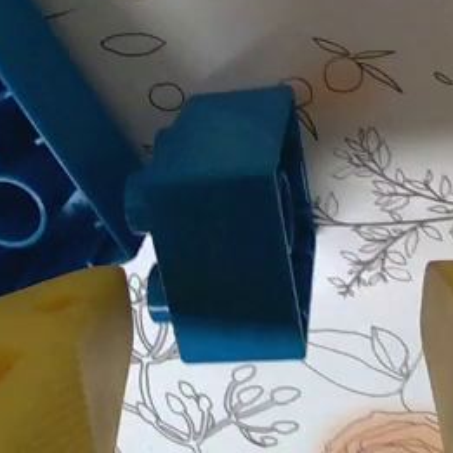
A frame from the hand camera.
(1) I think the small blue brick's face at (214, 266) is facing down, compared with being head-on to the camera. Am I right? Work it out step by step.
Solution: Normal (right, down, forward): x=-0.21, y=0.59, z=-0.78
Result: Yes
